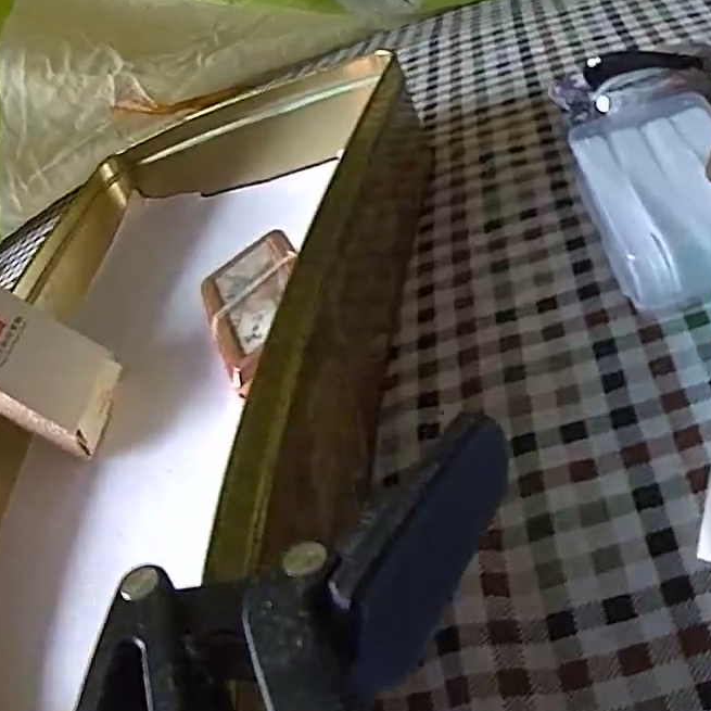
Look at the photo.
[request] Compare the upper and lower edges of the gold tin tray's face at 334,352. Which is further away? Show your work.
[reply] Normal (right, down, forward): [0.86, -0.18, -0.48]
Result: Upper.
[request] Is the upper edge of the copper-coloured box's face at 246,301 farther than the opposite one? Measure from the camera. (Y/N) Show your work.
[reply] Normal (right, down, forward): [-0.47, -0.65, -0.60]
Result: Y
